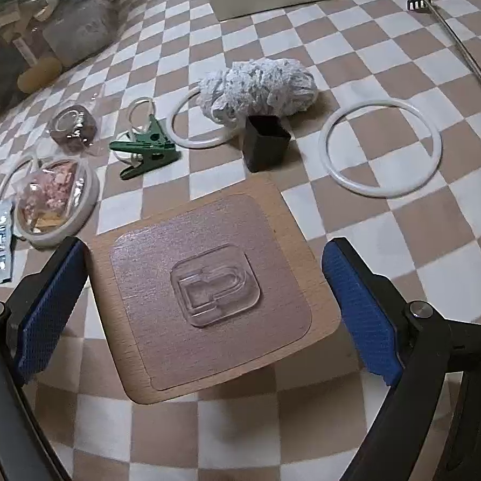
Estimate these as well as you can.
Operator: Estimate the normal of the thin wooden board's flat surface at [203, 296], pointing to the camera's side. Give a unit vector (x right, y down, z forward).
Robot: [-0.02, -0.33, -0.94]
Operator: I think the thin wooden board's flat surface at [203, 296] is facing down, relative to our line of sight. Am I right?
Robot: no
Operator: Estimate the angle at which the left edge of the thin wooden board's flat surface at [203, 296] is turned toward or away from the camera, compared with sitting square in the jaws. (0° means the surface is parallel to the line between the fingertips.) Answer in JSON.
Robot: {"direction": "away", "degrees": 7}
